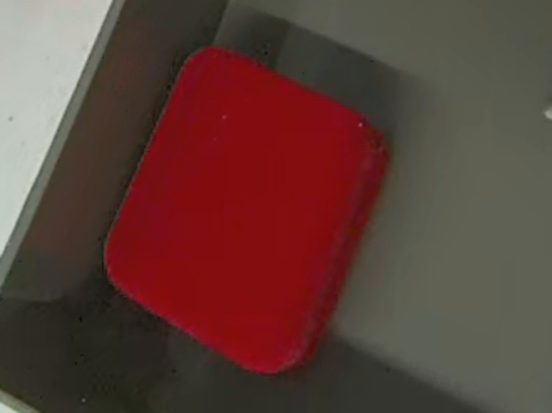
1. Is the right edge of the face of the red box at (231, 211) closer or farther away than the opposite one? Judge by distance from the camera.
closer
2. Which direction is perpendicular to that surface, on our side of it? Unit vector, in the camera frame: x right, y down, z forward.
x=-0.16, y=-0.11, z=-0.98
